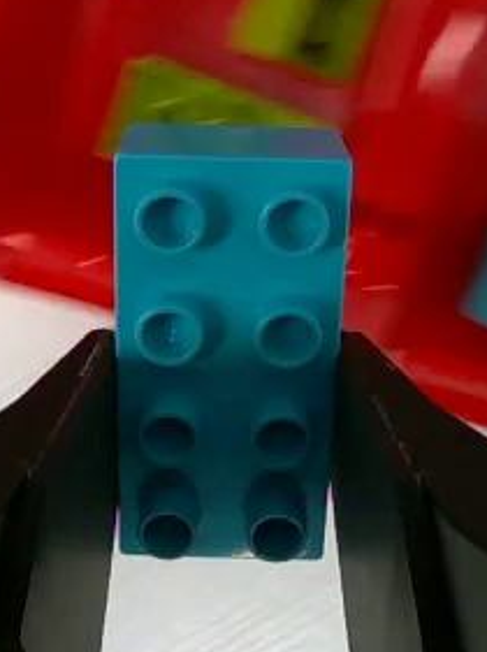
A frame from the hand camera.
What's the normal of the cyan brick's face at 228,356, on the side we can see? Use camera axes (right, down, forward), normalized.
x=0.04, y=0.38, z=-0.93
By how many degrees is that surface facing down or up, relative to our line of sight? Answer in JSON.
{"direction": "down", "degrees": 24}
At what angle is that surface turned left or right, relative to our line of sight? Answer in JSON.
{"direction": "right", "degrees": 2}
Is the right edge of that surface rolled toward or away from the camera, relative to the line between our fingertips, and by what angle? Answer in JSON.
{"direction": "away", "degrees": 2}
